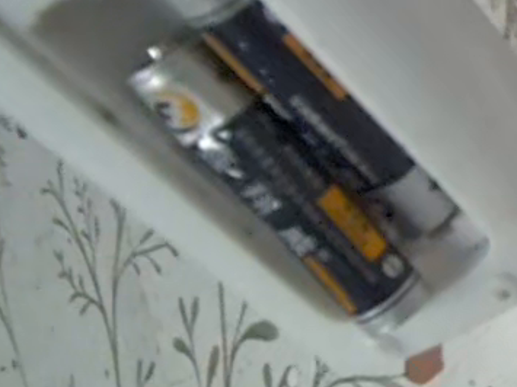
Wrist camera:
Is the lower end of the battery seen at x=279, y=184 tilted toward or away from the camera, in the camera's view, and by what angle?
away by 23°
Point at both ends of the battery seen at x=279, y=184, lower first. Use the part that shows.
x=398, y=304 and x=147, y=51
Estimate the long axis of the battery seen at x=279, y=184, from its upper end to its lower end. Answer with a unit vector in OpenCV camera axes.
(0.62, 0.69, 0.37)
